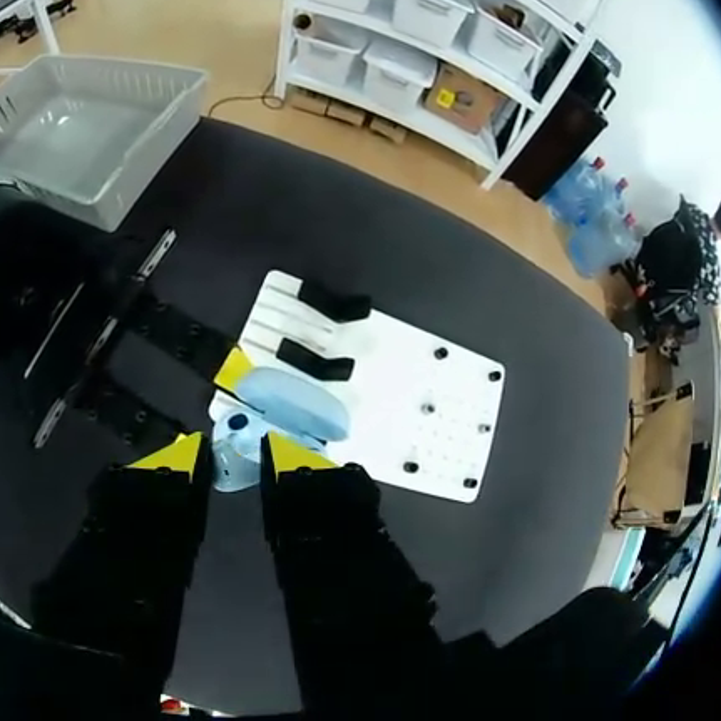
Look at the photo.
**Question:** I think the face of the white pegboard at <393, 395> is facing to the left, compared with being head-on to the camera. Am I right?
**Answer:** nope

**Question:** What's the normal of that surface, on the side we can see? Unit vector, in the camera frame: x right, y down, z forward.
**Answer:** (0.34, -0.21, -0.92)

